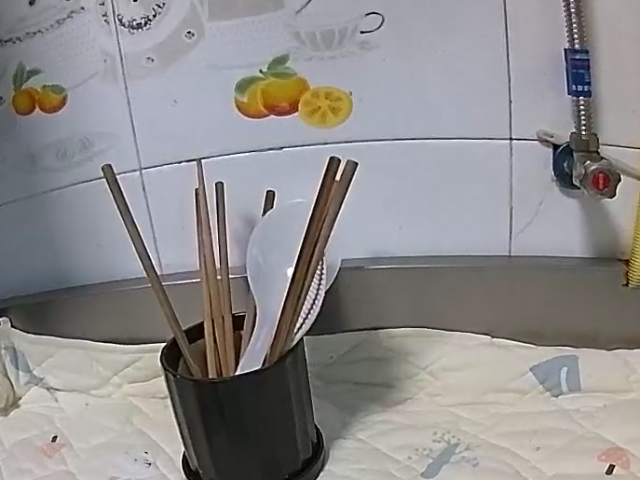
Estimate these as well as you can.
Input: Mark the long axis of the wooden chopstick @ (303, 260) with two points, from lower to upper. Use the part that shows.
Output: (274, 366) and (335, 155)
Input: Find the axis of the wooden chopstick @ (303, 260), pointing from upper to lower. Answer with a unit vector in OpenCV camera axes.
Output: [-0.28, 0.95, 0.13]
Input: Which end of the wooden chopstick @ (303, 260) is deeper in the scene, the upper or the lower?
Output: the lower end
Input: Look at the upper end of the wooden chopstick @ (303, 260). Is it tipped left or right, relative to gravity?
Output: right
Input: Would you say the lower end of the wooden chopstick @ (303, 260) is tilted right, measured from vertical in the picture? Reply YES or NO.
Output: NO
